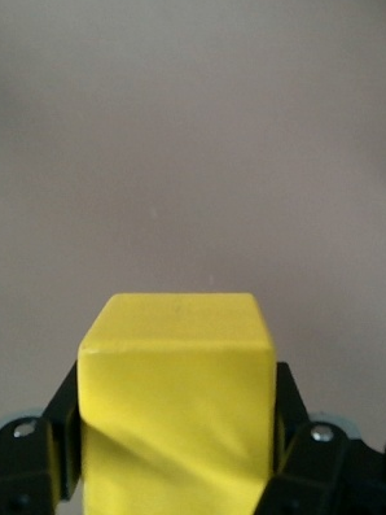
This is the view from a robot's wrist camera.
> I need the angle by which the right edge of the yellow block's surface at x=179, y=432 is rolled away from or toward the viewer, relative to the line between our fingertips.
1° toward the viewer
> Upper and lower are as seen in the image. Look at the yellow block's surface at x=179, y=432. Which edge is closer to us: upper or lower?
the upper edge
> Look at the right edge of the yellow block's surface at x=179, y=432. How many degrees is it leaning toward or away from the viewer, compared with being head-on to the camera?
5° toward the viewer
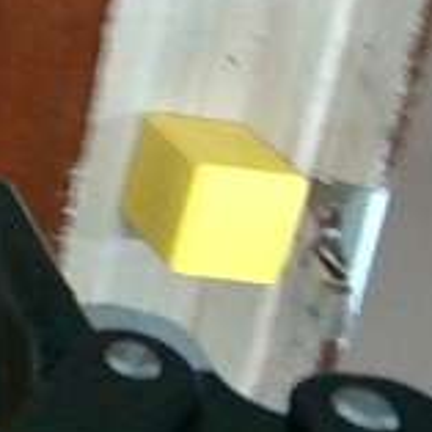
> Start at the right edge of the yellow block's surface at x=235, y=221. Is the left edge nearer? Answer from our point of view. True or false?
true
